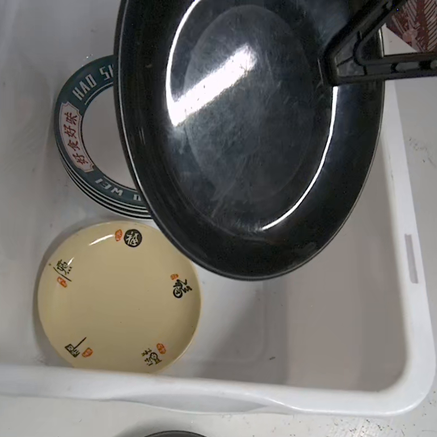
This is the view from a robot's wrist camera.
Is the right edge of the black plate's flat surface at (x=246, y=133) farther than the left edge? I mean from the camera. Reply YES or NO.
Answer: YES
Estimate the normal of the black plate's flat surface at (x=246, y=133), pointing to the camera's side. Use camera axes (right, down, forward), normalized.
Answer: [0.54, -0.04, -0.84]
